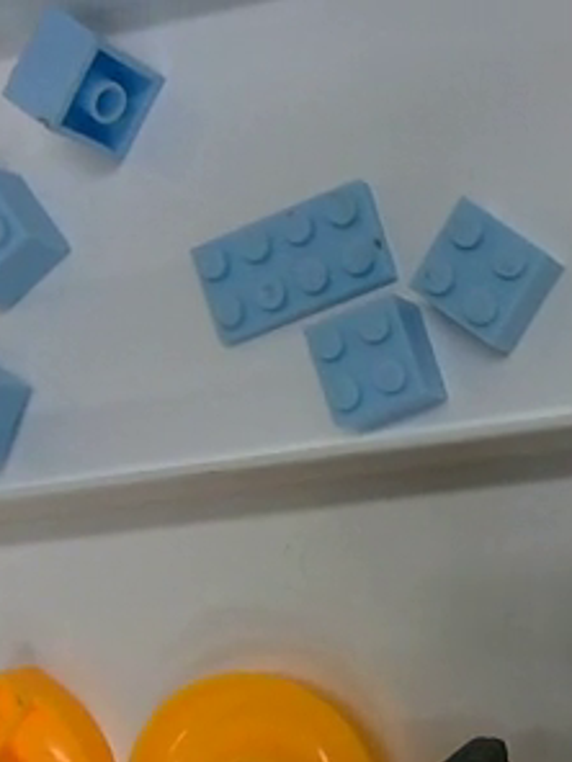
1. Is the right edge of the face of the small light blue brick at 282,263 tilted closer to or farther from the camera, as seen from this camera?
Closer.
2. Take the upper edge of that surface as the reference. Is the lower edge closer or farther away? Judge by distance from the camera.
Closer.
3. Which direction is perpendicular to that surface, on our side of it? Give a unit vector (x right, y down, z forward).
[-0.52, -0.08, -0.85]
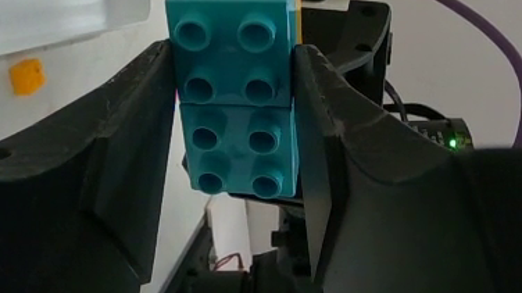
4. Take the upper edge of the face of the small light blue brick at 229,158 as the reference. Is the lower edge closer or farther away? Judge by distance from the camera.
Farther away.
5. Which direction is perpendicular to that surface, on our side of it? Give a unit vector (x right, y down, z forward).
[-0.09, 0.62, -0.78]
